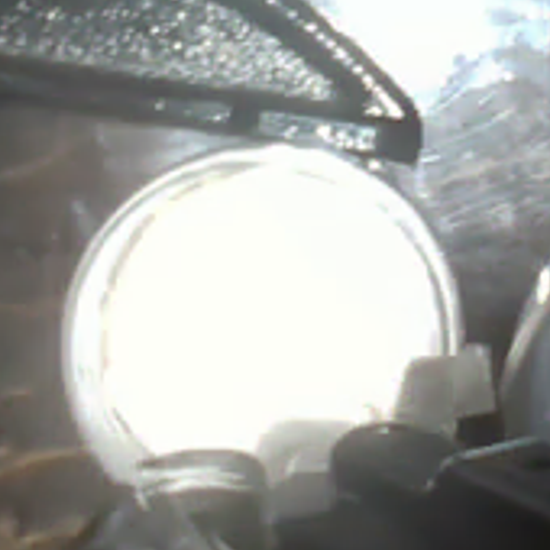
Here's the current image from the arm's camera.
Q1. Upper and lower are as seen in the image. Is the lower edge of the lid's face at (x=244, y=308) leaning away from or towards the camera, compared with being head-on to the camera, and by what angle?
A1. 0°

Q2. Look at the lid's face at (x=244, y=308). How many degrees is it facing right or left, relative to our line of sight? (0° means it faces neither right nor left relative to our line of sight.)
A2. 6° left

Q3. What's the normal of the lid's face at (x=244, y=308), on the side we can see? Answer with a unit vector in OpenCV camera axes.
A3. (-0.08, -0.02, -1.00)

